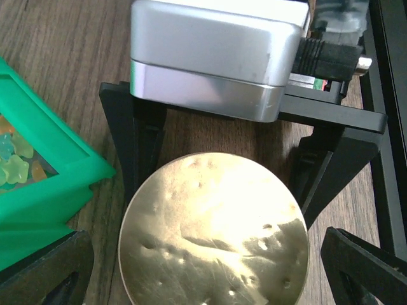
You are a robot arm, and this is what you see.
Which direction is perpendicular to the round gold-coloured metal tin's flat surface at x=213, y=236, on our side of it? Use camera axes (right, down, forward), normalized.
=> (-0.01, -0.28, -0.96)
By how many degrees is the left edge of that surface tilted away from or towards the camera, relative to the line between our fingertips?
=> 0 degrees
